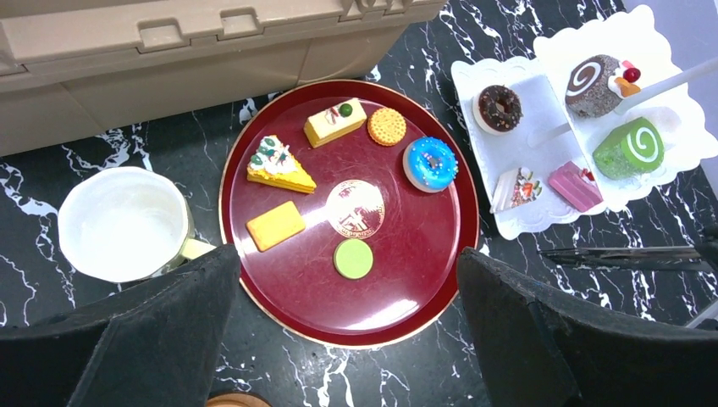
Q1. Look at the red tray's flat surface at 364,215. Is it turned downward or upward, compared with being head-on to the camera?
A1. Up.

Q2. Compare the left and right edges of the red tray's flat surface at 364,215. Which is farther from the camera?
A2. The right edge.

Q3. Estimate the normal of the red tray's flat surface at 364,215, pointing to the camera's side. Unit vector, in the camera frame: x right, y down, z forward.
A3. [0.31, -0.18, -0.93]

